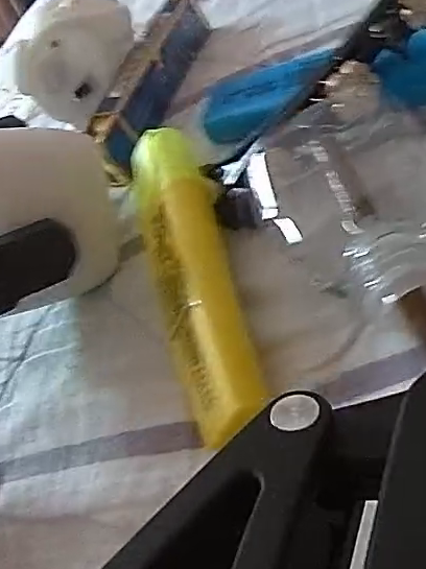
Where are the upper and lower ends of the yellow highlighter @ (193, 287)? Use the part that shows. (159, 128) and (246, 440)
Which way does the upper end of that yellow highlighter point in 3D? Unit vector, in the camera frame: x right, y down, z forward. x=-0.21, y=-0.74, z=0.64
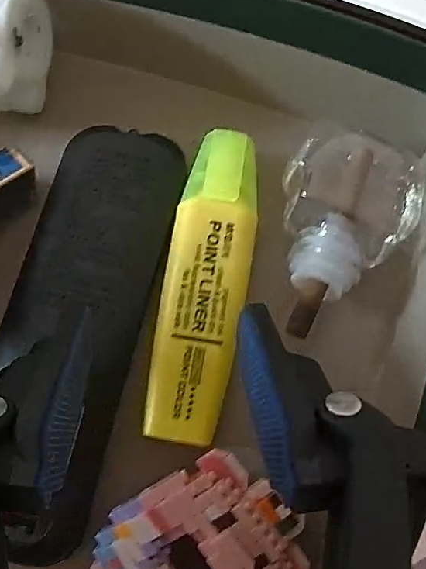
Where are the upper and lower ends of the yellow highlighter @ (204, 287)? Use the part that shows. (230, 129) and (174, 443)
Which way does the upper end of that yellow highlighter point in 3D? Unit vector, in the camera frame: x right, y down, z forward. x=0.16, y=-0.96, z=0.23
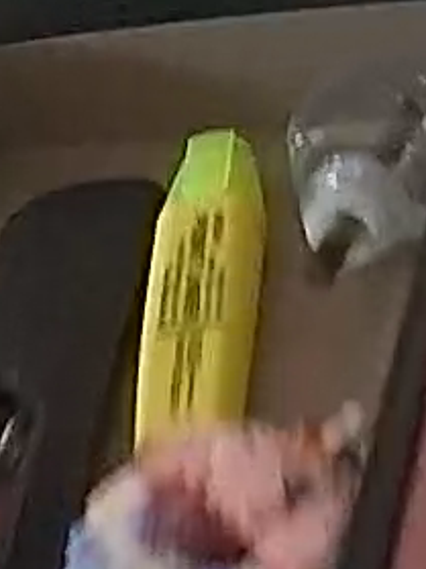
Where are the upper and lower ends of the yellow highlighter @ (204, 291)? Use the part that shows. (226, 128) and (184, 455)
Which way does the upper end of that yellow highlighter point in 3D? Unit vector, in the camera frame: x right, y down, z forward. x=0.08, y=-0.67, z=0.74
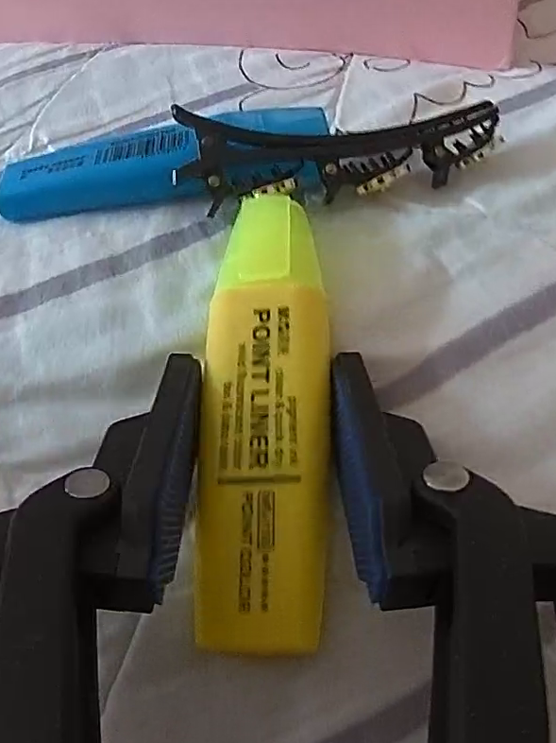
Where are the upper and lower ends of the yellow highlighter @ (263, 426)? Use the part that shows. (270, 194) and (255, 654)
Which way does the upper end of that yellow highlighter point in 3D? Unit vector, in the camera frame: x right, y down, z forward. x=0.02, y=-0.93, z=0.36
